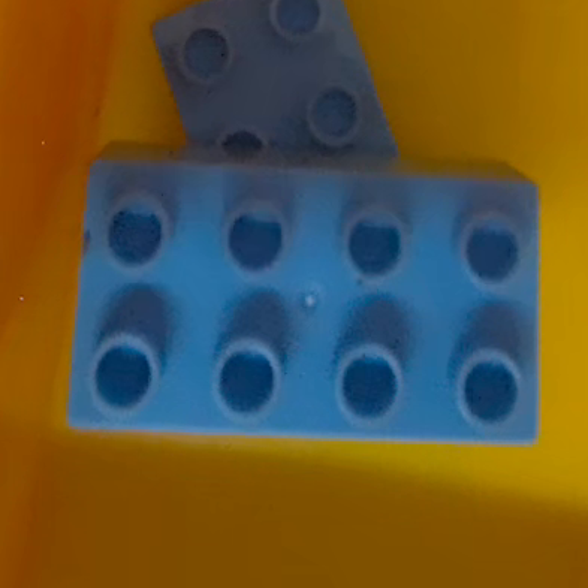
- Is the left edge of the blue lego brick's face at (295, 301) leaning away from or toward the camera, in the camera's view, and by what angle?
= 4 degrees toward the camera
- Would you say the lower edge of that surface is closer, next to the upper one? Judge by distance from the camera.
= Nope
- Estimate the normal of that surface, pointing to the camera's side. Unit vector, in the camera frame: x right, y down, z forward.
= (0.07, 0.20, -0.98)
